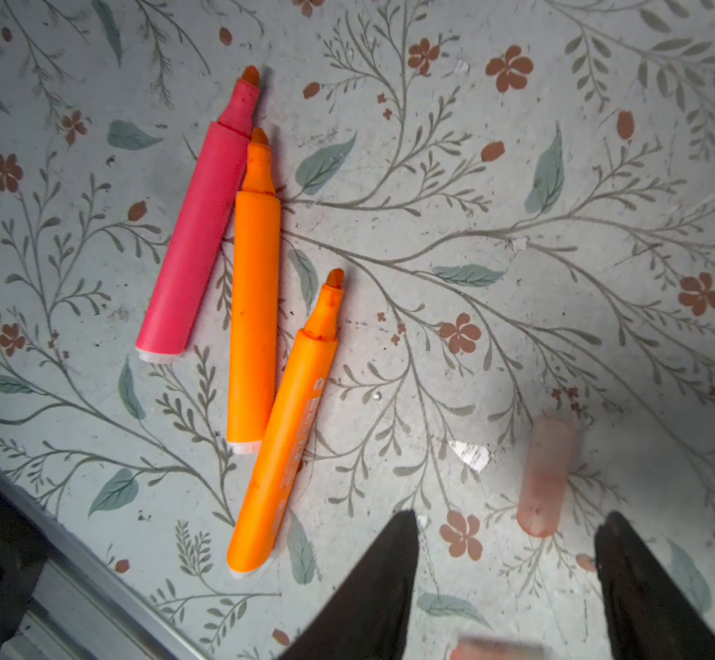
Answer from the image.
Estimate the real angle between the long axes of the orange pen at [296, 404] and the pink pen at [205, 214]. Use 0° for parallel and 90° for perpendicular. 4 deg
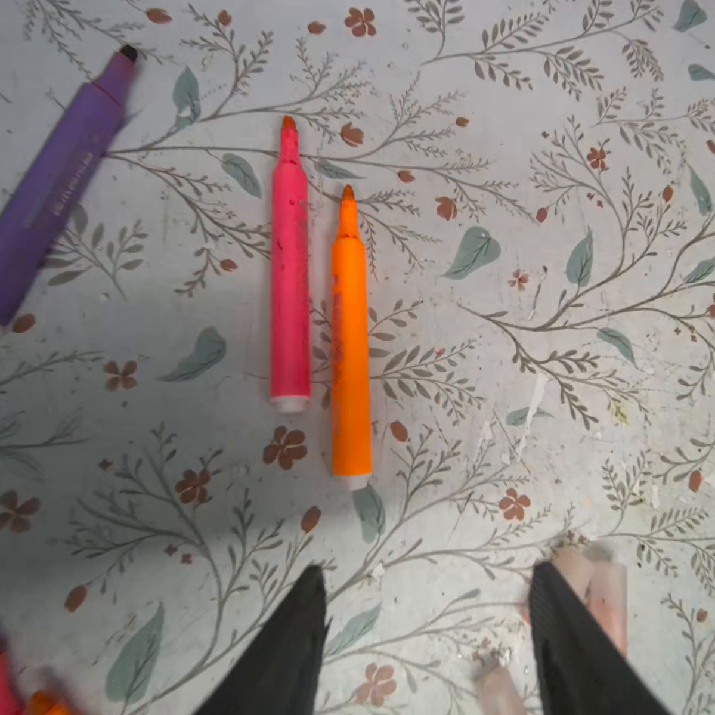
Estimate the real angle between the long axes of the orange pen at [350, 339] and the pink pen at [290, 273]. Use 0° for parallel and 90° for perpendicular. 0 deg
